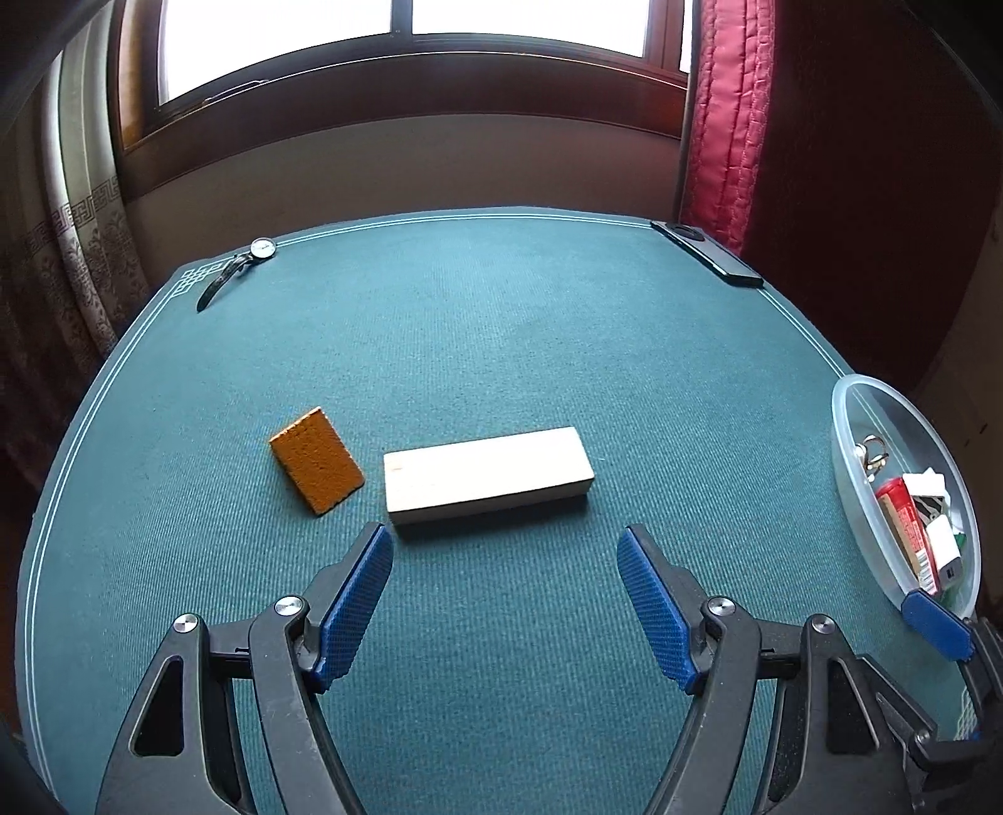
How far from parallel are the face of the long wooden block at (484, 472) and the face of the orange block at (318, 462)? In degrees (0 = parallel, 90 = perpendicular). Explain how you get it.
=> Normal (right, down, forward): (0.05, -0.67, -0.74)
Other normal: (0.53, -0.09, -0.84)
Result: 45°
